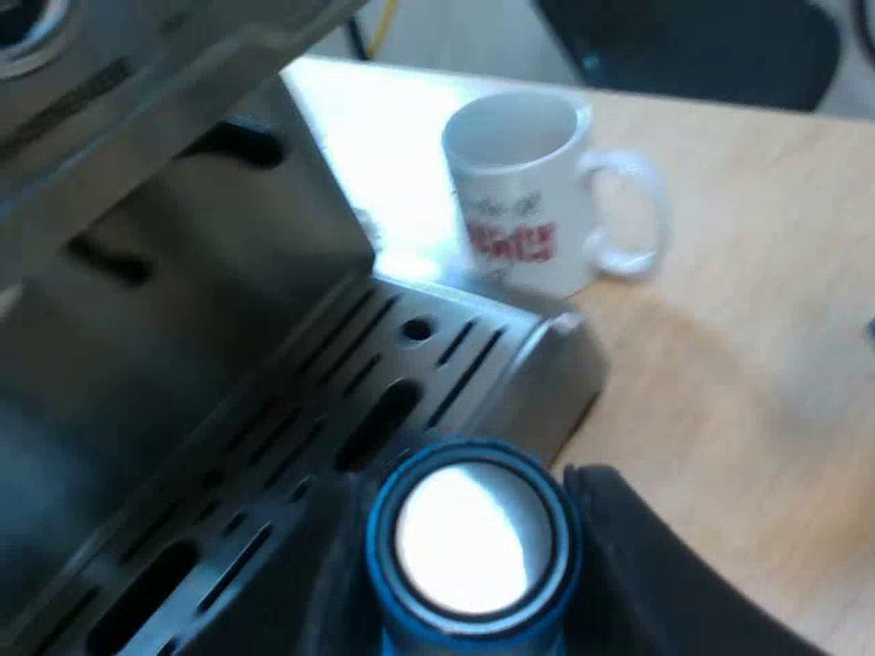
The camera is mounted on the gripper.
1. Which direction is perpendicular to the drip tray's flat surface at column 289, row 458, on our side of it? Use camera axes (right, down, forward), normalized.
x=-0.23, y=-0.71, z=-0.67
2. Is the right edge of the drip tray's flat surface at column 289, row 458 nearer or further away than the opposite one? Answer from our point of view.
nearer
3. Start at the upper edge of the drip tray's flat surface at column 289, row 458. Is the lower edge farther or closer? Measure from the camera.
closer
